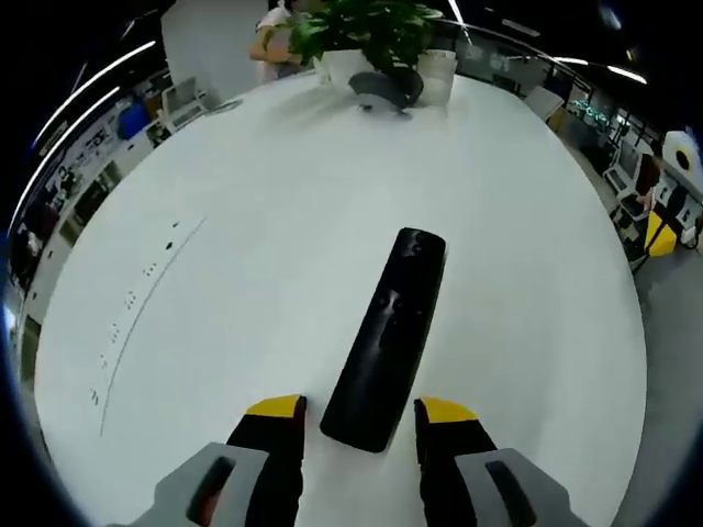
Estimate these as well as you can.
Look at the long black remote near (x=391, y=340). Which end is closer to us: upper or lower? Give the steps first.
Ends: upper (x=427, y=232); lower (x=348, y=444)
Axis, lower to upper (right, down, forward): x=0.39, y=-0.78, z=0.49
Result: lower
